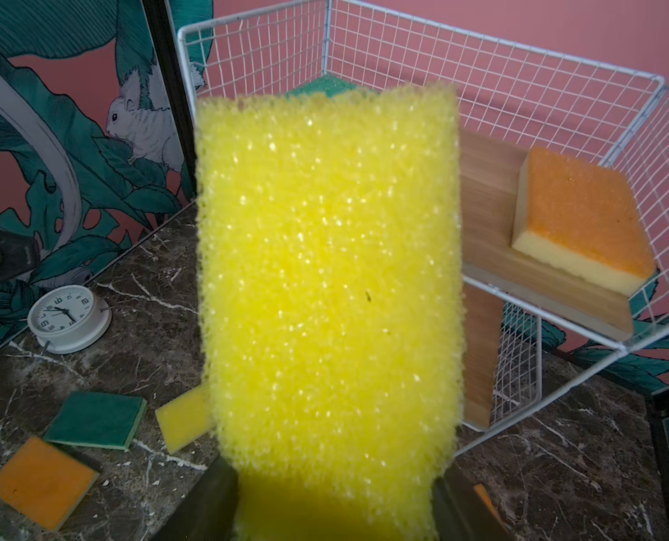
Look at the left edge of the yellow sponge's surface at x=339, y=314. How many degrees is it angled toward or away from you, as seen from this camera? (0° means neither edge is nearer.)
0 degrees
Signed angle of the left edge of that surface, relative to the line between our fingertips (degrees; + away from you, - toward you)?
3
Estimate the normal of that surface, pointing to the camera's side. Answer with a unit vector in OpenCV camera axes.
x=-0.02, y=0.03, z=-1.00
